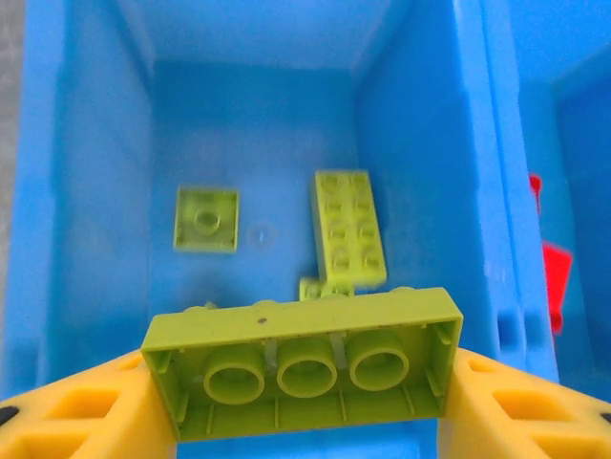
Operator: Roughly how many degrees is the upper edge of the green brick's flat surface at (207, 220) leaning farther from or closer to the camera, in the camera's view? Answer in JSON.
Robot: {"direction": "farther", "degrees": 5}
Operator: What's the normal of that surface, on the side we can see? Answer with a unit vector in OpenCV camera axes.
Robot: (0.20, -0.06, -0.98)
